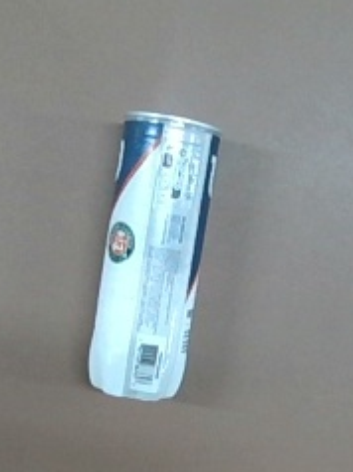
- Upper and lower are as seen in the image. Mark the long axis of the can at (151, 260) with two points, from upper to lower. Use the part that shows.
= (169, 114) and (133, 398)
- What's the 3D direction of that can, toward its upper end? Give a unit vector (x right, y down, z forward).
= [0.14, -0.99, -0.03]
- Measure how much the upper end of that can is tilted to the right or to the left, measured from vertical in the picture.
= 7° right
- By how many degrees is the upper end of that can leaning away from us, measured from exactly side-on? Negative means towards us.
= -4
